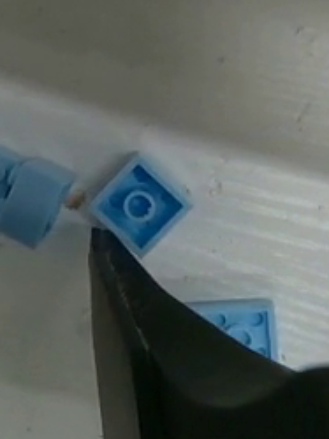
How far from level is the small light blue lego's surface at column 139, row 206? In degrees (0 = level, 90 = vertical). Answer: 7 degrees
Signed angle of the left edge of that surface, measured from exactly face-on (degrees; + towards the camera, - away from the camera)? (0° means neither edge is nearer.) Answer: 2
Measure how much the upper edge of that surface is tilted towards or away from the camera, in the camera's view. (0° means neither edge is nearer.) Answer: Towards by 6 degrees
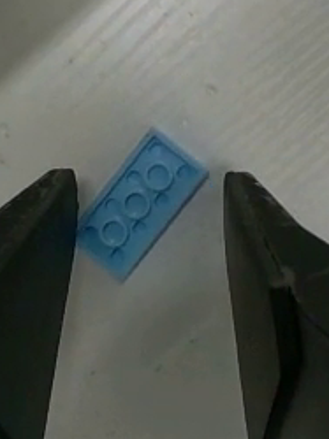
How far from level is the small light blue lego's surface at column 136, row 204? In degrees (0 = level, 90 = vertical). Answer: 6 degrees
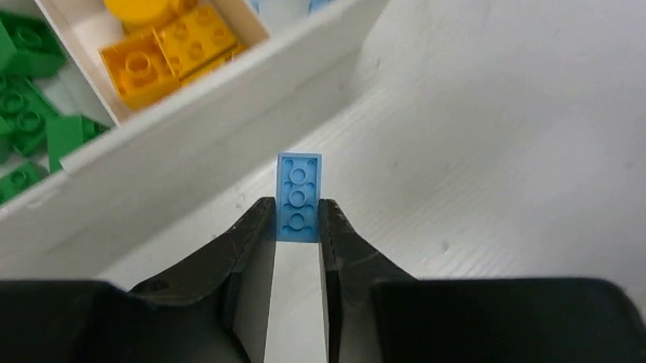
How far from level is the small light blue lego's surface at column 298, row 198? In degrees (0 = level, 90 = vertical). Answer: 17 degrees
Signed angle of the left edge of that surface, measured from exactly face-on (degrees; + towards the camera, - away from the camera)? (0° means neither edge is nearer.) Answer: 4
